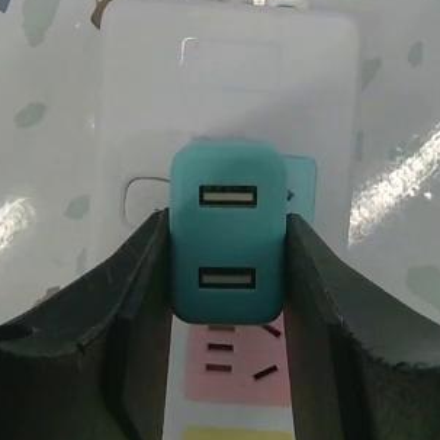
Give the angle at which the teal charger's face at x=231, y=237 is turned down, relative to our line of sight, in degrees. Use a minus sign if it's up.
2

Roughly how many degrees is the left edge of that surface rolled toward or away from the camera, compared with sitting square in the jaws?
1° away.

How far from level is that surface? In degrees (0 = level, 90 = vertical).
9°.

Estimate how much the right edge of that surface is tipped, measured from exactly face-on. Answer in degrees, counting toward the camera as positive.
2

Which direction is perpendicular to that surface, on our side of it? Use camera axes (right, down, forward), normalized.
(-0.05, 0.01, -1.00)

